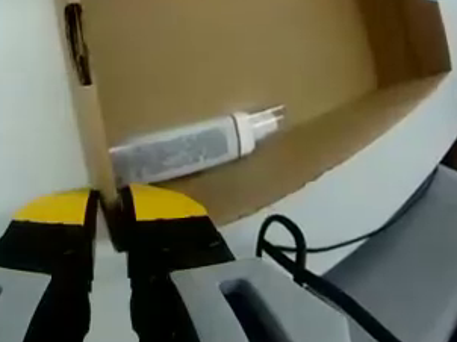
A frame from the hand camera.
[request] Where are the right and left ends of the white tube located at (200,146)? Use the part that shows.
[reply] (285,120) and (113,167)
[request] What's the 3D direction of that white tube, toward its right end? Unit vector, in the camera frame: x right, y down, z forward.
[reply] (0.83, -0.26, 0.49)
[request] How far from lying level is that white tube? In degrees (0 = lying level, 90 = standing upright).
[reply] 3°.
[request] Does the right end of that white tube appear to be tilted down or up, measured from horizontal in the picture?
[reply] Up.
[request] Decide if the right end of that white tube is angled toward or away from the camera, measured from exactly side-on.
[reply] Away from the camera.
